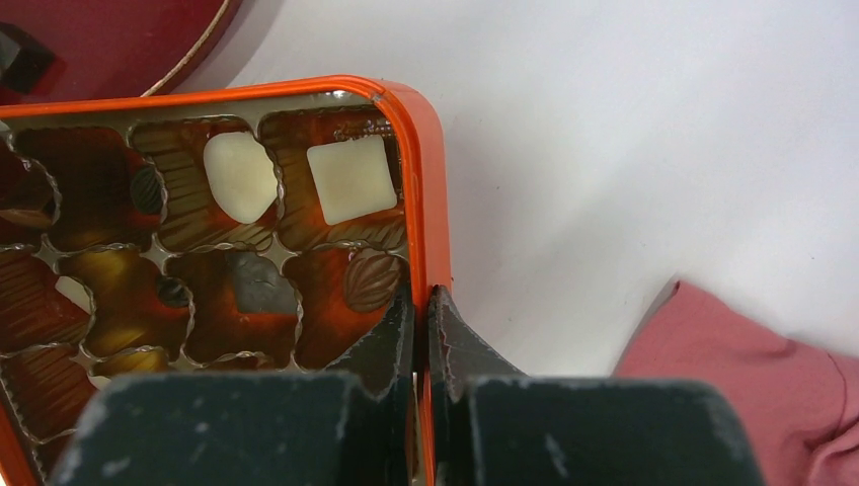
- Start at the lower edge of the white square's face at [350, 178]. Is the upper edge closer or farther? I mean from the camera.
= closer
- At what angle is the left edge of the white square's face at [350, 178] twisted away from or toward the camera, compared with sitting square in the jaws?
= 1 degree toward
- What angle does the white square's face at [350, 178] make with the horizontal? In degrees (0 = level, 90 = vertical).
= 10 degrees
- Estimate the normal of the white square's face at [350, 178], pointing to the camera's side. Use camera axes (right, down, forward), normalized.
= (0.02, 0.29, -0.96)
